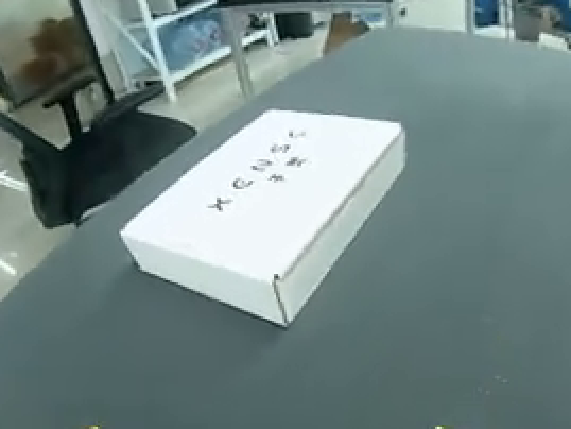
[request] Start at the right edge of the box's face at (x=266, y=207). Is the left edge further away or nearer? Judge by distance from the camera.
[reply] further away
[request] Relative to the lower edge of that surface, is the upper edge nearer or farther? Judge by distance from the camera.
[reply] farther
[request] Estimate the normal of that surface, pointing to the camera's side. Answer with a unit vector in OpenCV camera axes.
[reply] [-0.17, -0.80, -0.58]
